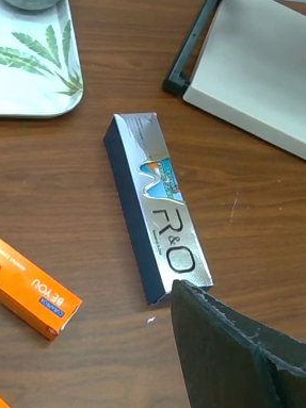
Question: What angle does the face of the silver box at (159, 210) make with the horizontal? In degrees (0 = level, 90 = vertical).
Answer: 2°

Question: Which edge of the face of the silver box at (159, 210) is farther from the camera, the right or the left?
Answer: the right edge

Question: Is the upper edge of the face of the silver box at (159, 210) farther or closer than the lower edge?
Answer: farther

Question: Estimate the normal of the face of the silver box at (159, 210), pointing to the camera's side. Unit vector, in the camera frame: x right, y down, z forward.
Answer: x=0.34, y=-0.45, z=-0.82

